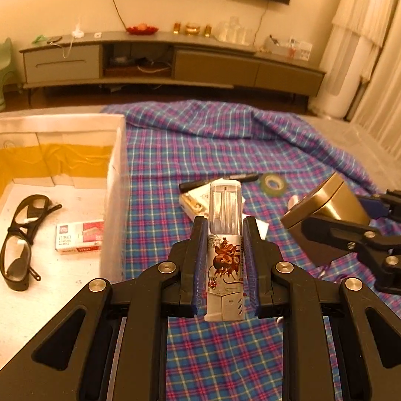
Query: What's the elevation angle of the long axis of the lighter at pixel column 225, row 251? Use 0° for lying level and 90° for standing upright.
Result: 15 deg
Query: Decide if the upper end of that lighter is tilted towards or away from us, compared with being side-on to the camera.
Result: away
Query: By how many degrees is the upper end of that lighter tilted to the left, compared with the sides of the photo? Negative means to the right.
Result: 0
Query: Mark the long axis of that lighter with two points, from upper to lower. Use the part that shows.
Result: column 225, row 179 and column 224, row 321
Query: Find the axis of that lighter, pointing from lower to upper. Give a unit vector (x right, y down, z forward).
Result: (0.05, -0.90, 0.43)
